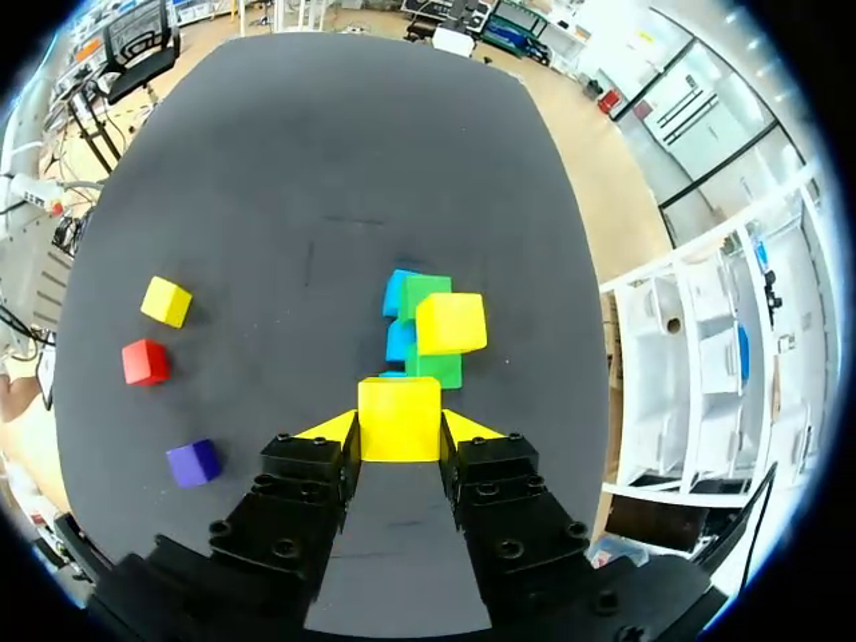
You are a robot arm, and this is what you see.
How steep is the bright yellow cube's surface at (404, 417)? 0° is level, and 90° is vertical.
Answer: 9 degrees
